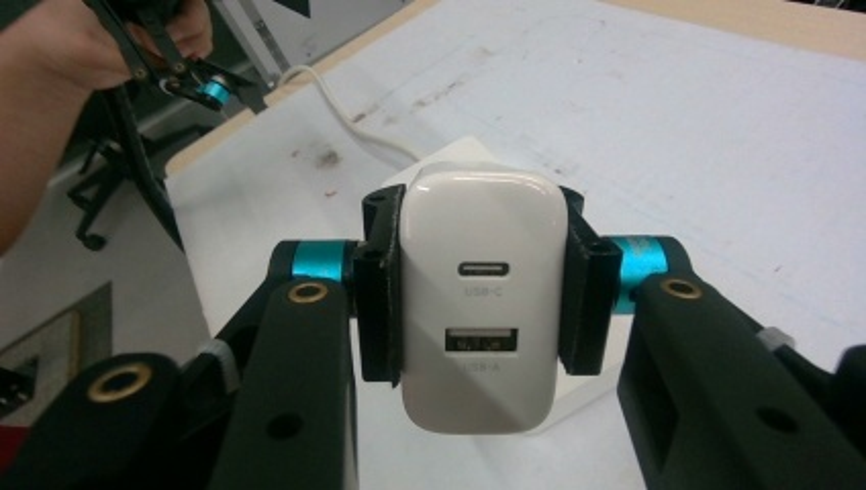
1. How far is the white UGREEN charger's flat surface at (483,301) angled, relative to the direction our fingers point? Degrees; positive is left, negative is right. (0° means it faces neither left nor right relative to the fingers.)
3
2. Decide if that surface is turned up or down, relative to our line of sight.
Down.
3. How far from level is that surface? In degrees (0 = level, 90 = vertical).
53°.
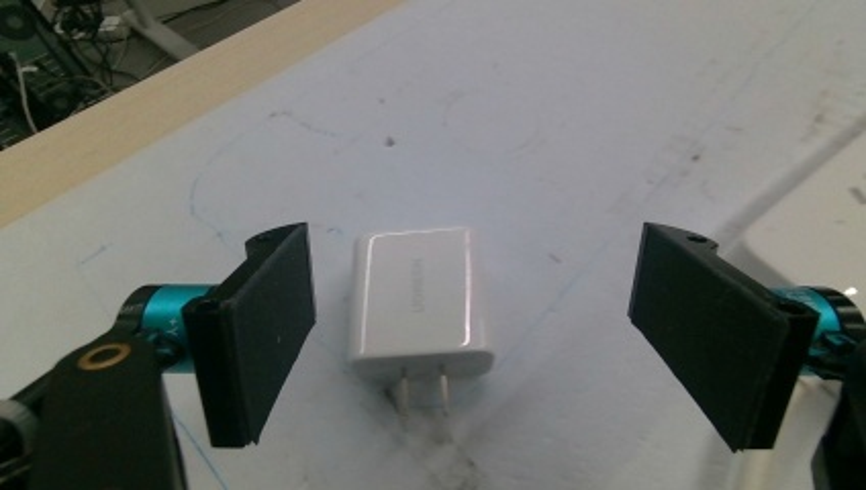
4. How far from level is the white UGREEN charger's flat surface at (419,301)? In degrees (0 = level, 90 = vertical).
2°.
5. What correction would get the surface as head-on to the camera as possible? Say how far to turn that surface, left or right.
Turn it right by 6°.
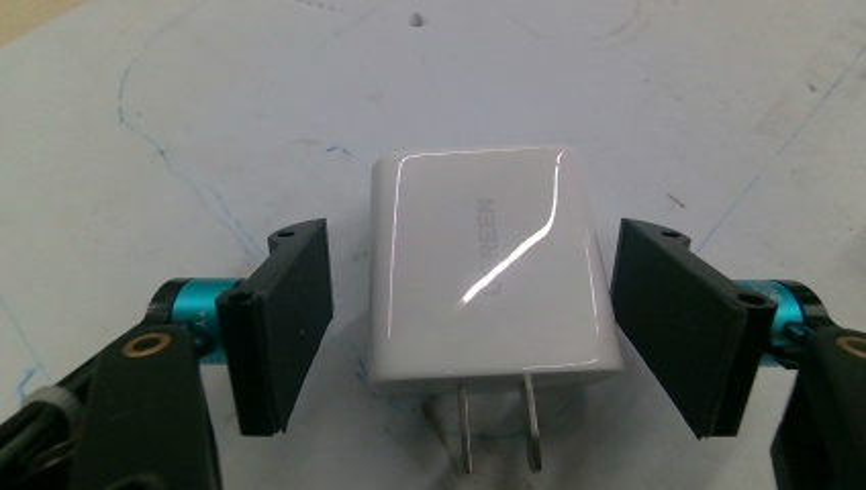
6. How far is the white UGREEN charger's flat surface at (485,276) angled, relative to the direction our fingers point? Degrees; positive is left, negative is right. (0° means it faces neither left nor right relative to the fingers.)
3
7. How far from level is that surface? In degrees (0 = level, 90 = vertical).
2°.
